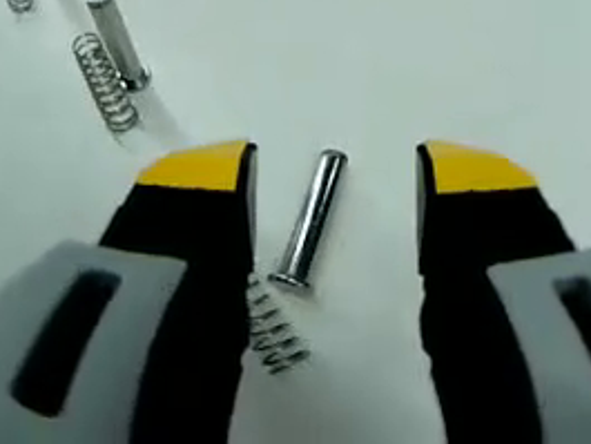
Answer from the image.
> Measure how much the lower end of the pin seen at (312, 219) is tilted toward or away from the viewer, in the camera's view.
Toward the viewer by 24°.
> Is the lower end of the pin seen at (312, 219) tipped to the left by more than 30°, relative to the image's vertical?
No.
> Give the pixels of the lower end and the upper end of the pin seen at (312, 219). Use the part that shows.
(287, 288) and (336, 149)
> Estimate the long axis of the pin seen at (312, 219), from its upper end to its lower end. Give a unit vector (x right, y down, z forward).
x=-0.31, y=0.87, z=-0.38
